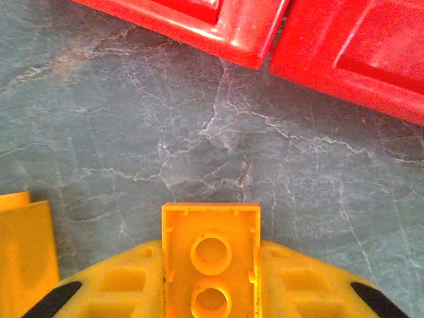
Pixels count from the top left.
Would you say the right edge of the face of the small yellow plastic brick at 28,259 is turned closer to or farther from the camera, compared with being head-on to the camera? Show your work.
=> Normal (right, down, forward): x=0.99, y=-0.15, z=-0.02
Result: farther from the camera
